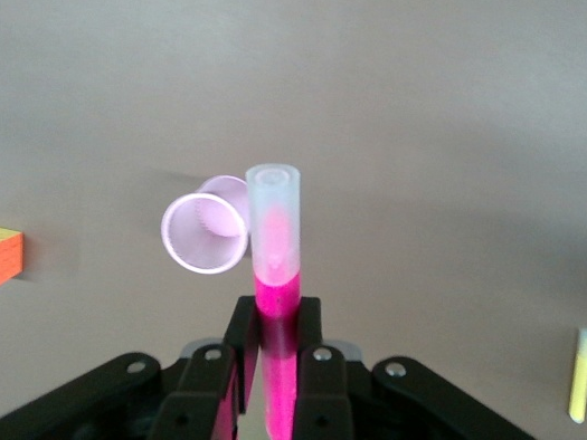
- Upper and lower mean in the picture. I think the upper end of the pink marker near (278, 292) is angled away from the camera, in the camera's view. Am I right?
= nope
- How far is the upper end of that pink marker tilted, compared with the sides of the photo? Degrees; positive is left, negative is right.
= 1
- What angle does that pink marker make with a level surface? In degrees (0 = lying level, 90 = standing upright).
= 5 degrees
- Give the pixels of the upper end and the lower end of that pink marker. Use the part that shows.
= (275, 164) and (281, 439)
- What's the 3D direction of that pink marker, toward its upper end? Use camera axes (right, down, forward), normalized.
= x=-0.01, y=-0.91, z=-0.42
